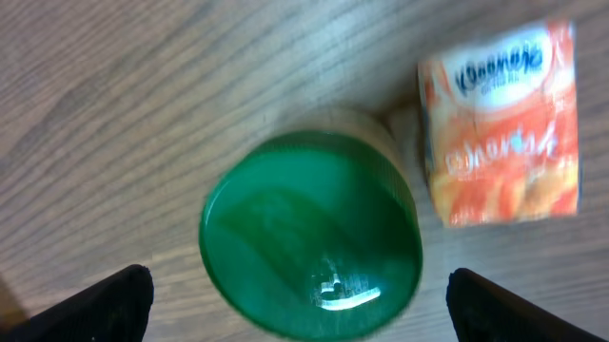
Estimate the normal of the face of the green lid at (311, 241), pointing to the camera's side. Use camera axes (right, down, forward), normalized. [-0.19, 0.27, -0.94]
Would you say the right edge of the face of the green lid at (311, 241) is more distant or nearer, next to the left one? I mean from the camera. Nearer
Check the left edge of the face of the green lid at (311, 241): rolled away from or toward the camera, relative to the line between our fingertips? Away from the camera
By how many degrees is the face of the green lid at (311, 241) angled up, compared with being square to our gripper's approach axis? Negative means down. 9
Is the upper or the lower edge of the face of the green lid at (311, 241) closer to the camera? The upper edge
